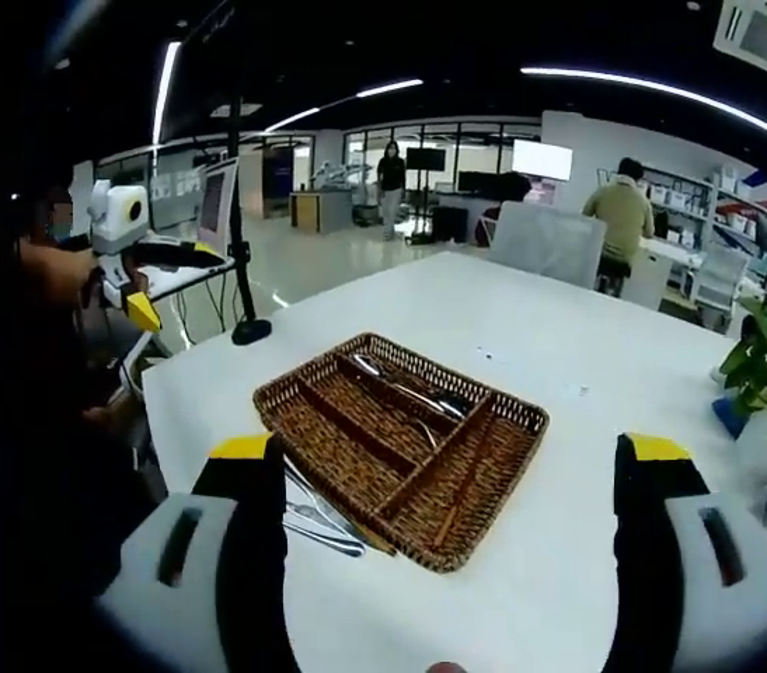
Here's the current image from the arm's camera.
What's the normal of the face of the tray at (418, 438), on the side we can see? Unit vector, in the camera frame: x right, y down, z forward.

(-0.04, -0.84, -0.54)

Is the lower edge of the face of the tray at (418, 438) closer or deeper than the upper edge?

closer

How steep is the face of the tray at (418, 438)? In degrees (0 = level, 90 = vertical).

2°

